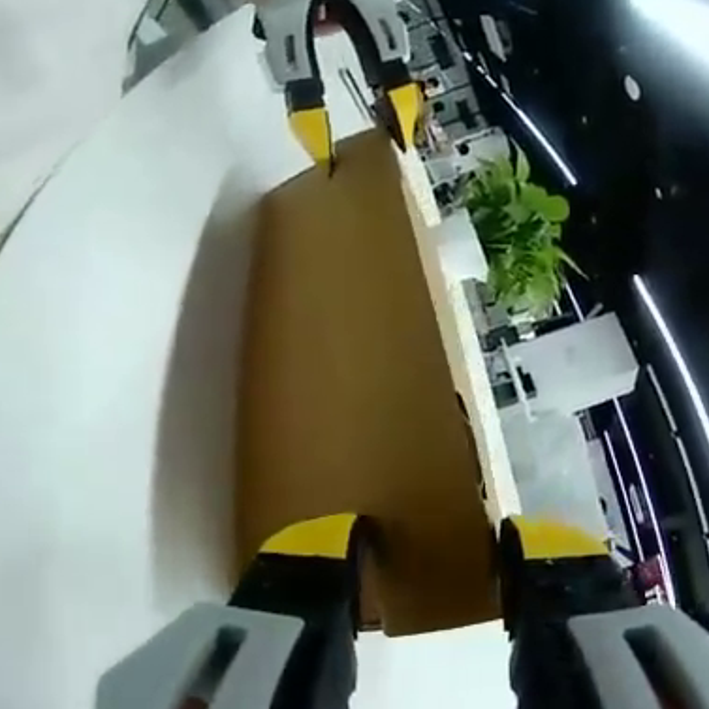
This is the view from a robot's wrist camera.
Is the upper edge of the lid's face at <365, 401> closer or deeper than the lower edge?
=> deeper
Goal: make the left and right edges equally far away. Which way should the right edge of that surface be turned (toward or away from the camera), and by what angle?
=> turn it 34° away from the camera
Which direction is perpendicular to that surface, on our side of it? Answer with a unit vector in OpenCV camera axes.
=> x=-0.55, y=-0.40, z=-0.73
